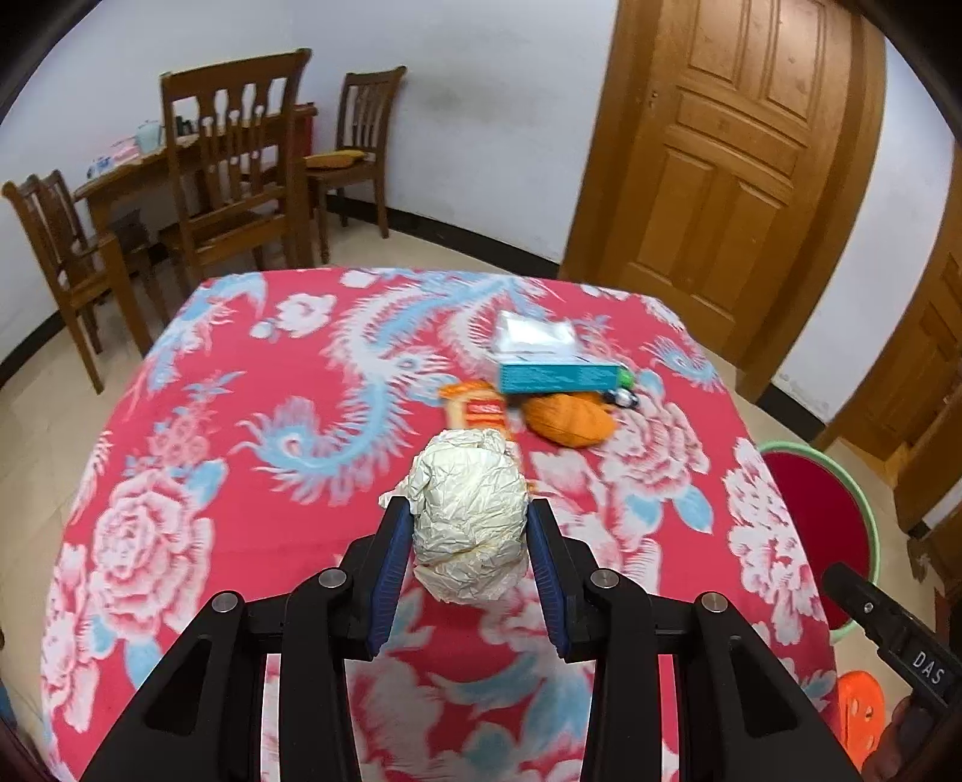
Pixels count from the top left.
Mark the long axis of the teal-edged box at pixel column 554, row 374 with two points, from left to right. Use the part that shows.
column 489, row 375 and column 620, row 374
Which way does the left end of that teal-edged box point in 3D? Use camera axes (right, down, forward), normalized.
(-0.99, 0.03, -0.17)
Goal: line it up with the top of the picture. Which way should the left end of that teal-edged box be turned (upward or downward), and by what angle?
0 degrees
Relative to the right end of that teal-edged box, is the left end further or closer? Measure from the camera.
closer
